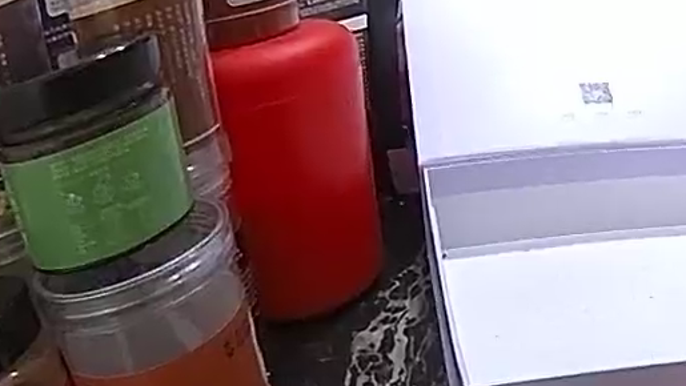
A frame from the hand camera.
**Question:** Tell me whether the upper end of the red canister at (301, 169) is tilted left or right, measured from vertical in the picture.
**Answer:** Left

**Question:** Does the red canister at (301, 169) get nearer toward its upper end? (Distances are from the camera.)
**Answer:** Yes

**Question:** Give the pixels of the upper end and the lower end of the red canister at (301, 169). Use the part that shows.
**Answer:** (282, 25) and (324, 314)

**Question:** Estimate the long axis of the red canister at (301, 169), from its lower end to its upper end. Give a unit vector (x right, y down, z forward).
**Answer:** (-0.14, -0.94, -0.31)

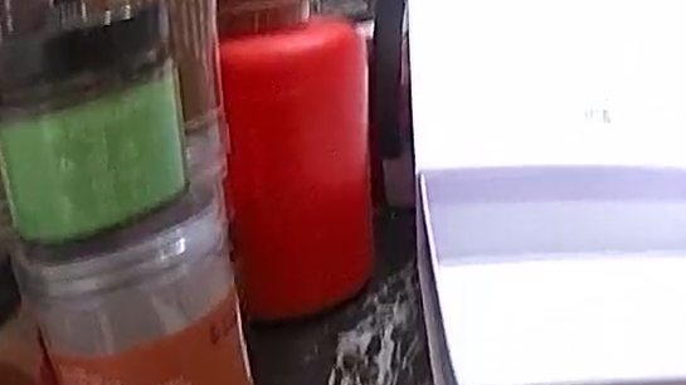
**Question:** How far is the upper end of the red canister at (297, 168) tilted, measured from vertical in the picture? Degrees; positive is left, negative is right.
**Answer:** 1

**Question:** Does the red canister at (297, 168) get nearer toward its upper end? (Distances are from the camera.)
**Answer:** Yes

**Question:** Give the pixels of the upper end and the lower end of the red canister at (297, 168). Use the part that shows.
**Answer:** (298, 20) and (302, 317)

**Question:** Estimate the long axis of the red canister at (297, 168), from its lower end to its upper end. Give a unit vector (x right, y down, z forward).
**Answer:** (-0.02, -0.96, -0.28)

